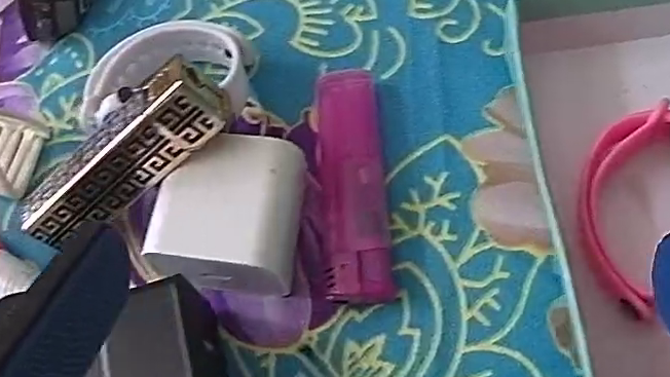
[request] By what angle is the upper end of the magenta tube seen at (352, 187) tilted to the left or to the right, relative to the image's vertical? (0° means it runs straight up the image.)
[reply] To the left by 5°
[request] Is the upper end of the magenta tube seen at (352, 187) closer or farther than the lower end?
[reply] Farther
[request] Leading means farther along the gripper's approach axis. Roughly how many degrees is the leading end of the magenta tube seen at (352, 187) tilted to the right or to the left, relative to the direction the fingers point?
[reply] To the left by 7°
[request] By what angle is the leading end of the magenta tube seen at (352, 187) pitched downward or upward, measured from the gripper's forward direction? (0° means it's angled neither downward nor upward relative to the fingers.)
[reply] Upward by 33°
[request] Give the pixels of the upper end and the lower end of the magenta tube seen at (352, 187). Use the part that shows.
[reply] (343, 69) and (363, 305)
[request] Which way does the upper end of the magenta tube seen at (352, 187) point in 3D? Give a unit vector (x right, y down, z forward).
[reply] x=-0.05, y=-0.87, z=0.48
